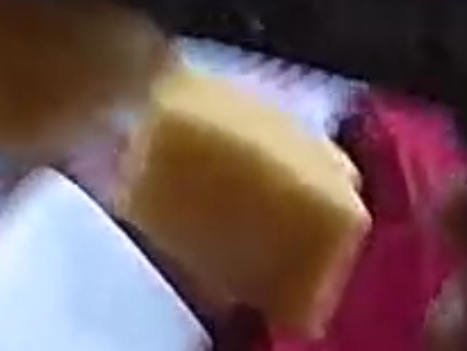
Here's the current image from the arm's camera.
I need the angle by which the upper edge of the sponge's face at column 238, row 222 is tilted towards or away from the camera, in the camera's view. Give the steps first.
Normal (right, down, forward): x=-0.13, y=0.20, z=-0.97
Result: 13 degrees towards the camera
